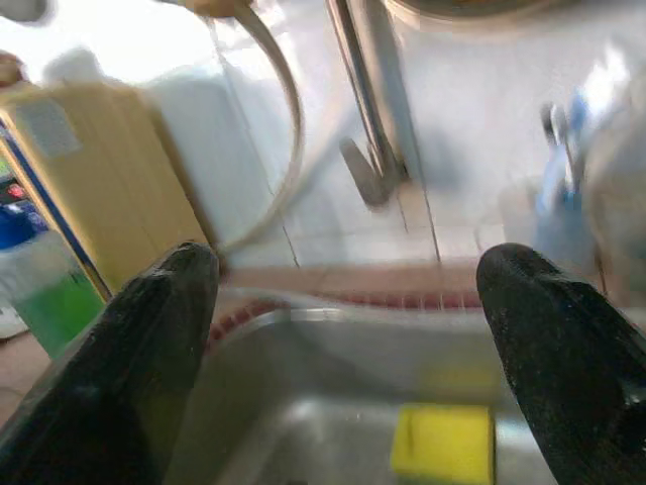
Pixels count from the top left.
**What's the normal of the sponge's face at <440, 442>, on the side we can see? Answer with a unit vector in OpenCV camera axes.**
(-0.44, -0.72, -0.54)

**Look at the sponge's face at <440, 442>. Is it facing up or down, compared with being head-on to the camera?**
Up.

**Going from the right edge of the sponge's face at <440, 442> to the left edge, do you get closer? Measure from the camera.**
No.

